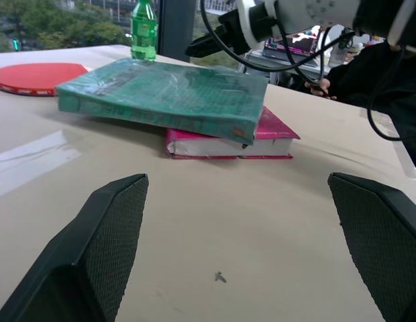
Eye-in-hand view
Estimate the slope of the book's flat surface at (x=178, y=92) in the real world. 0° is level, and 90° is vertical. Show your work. Normal (right, down, forward): (0.06, -0.81, -0.58)
Up: (0.16, -0.85, -0.50)
Result: 8°.
